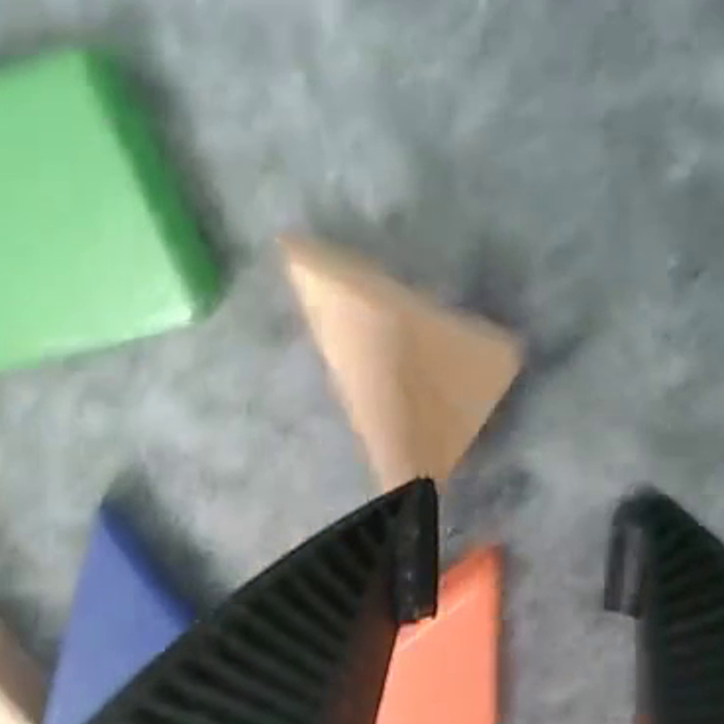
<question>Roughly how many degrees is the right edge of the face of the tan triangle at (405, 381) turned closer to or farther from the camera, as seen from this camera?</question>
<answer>Closer by 8°.</answer>
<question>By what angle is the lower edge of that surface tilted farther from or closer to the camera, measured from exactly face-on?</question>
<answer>Farther by 26°.</answer>
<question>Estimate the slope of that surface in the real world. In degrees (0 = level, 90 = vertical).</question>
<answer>2°.</answer>
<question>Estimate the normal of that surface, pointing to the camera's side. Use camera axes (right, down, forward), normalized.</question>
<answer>[-0.17, 0.41, -0.90]</answer>
